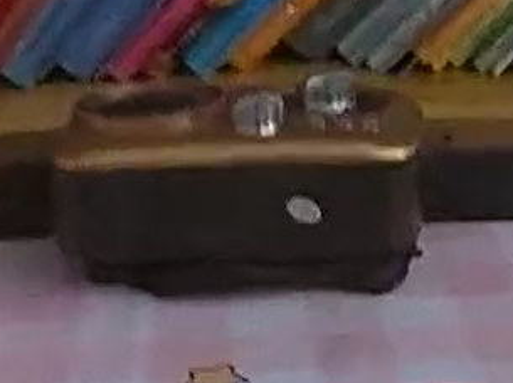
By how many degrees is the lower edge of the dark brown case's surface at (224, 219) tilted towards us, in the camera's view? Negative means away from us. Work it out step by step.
Normal (right, down, forward): [-0.07, 0.24, -0.97]
Result: -15

